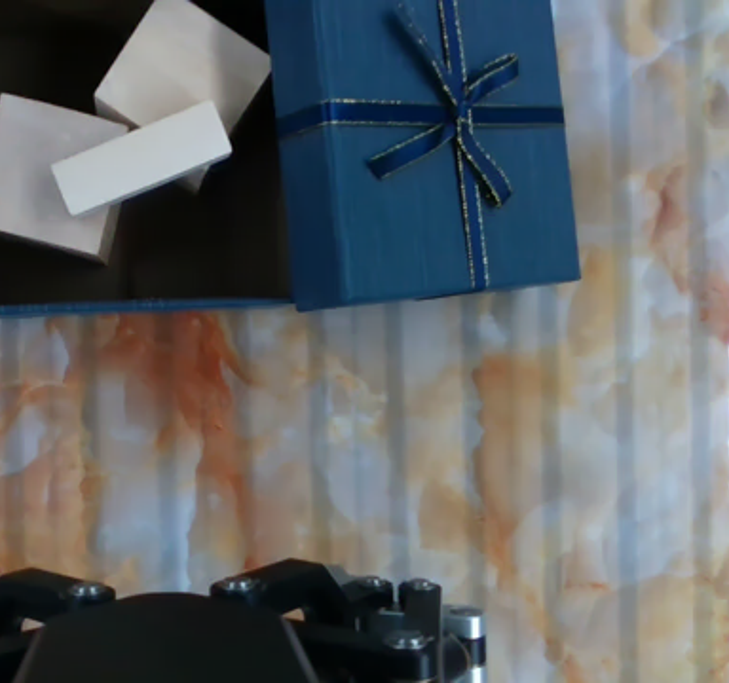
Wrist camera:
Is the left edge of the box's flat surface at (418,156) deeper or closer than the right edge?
closer
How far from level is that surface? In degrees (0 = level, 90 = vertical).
27 degrees
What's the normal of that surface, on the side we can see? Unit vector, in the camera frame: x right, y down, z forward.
(0.64, -0.04, -0.76)
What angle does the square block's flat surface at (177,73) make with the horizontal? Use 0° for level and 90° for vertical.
0 degrees
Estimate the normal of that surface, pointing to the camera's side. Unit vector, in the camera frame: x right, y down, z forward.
(0.24, 0.00, -0.97)
